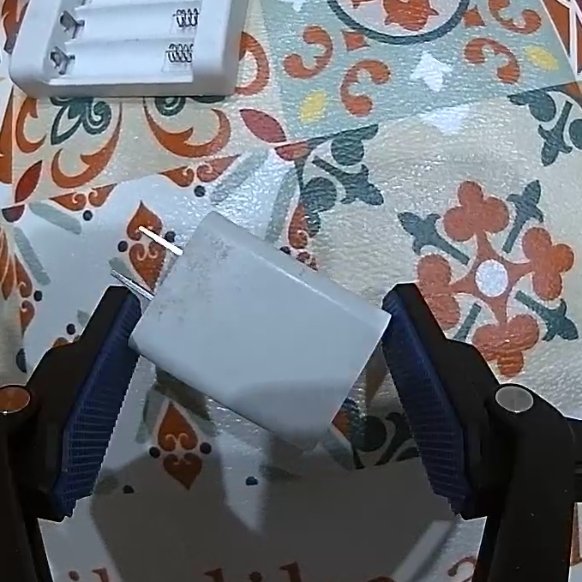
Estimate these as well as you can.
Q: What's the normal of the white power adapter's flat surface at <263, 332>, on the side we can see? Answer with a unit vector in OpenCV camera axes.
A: x=-0.02, y=-0.04, z=-1.00
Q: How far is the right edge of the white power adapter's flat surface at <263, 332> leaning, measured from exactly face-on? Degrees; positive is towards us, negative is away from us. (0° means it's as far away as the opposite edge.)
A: 4
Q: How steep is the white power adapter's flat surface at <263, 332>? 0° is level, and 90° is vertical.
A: 5°
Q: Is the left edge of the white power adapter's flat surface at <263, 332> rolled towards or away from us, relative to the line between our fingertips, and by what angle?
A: 5° away
